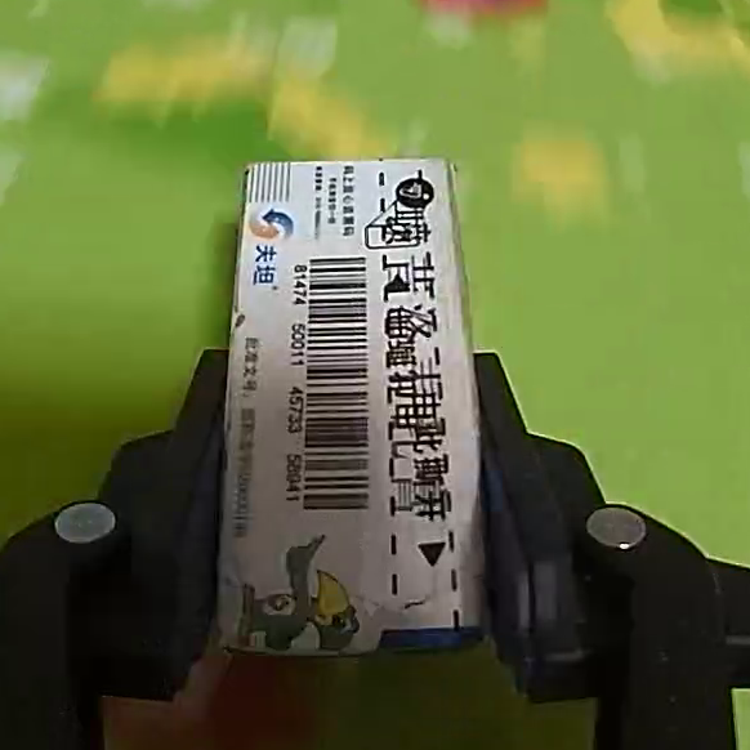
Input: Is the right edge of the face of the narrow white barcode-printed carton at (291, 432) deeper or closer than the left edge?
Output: Closer
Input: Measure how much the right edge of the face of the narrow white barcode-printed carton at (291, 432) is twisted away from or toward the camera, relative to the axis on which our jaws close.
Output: Toward the camera by 7 deg
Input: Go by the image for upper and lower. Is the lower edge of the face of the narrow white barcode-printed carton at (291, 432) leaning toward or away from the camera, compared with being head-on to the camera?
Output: Toward the camera
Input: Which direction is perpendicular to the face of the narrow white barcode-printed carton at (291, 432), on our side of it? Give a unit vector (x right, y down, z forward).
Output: [-0.07, -0.44, -0.90]
